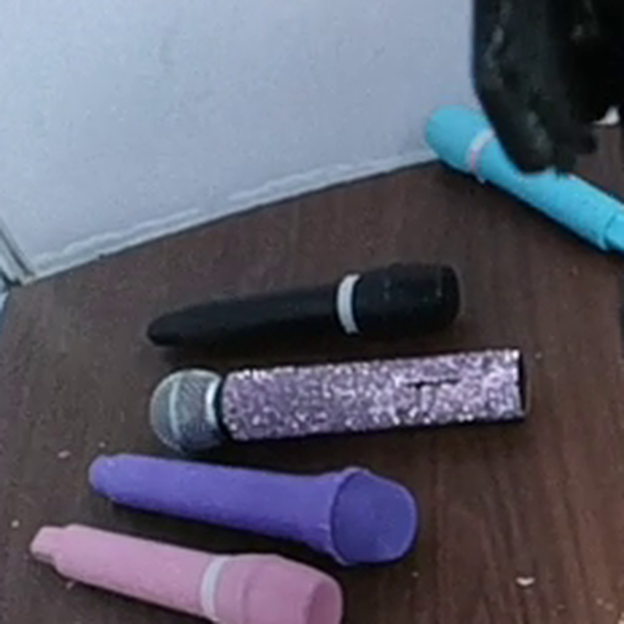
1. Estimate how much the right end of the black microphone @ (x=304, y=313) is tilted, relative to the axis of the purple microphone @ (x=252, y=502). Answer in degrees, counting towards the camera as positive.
-8
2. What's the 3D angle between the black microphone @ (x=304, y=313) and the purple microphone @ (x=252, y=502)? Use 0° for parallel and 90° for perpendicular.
11°.
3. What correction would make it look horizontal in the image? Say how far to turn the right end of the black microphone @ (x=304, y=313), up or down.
Turn it 8° down.
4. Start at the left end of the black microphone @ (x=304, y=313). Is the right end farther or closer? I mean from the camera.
Closer.
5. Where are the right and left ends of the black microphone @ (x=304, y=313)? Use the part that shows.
(x=459, y=294) and (x=149, y=336)
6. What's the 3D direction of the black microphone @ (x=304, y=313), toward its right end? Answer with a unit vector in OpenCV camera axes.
x=0.85, y=-0.10, z=-0.52
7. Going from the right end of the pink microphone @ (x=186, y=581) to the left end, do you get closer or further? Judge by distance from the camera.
Further.
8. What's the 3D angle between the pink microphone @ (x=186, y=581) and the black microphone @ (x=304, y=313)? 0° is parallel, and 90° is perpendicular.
10°.
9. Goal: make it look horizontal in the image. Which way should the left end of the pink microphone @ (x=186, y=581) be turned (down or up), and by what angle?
Turn it 14° down.
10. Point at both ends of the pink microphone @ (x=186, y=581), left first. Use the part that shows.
(x=32, y=541) and (x=341, y=617)
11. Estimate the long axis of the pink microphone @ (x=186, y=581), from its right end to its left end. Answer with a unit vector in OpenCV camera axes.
x=-0.78, y=-0.03, z=0.62
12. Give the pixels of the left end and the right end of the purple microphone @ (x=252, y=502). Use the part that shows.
(x=89, y=472) and (x=416, y=530)
